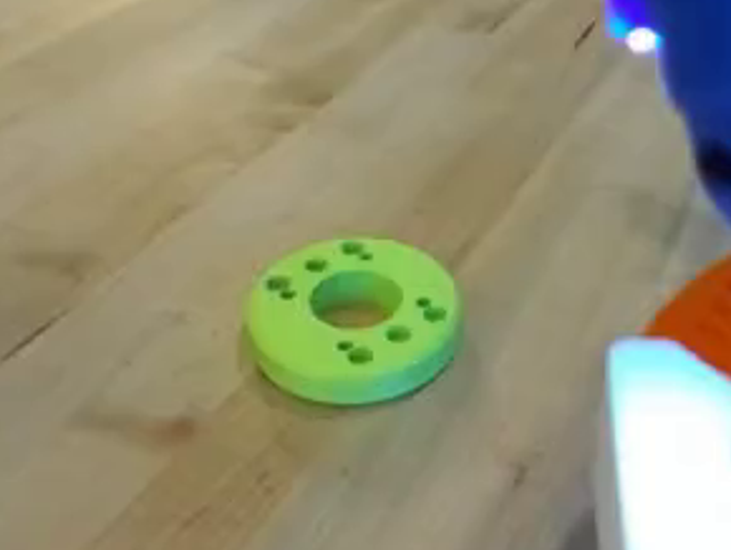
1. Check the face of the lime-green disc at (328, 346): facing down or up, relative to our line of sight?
Up
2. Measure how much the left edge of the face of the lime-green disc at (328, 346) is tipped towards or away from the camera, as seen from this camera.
5 deg away from the camera
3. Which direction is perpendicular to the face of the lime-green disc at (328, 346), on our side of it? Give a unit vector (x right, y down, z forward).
(-0.03, -0.75, -0.66)
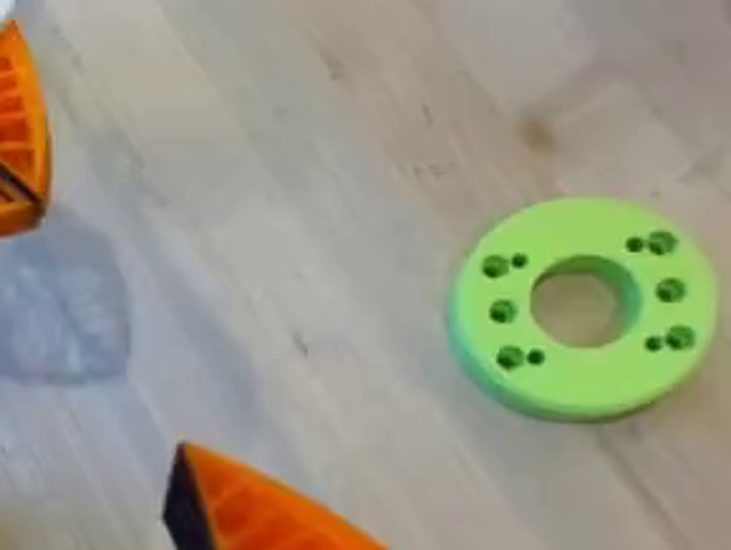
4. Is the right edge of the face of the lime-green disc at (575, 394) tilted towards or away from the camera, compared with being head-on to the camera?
Away from the camera
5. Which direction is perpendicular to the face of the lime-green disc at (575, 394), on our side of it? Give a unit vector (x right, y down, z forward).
(0.11, -0.32, -0.94)
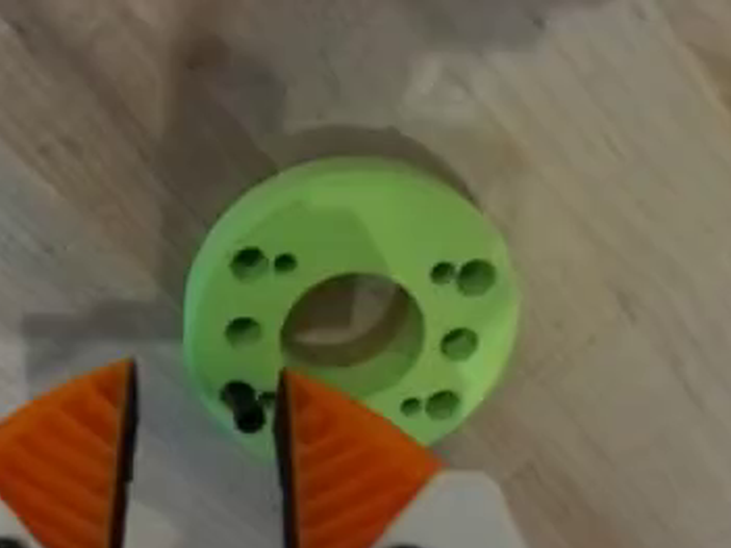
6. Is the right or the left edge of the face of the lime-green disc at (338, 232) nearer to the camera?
The left edge
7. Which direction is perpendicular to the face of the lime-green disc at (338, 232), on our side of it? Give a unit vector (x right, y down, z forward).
(0.20, 0.35, -0.91)
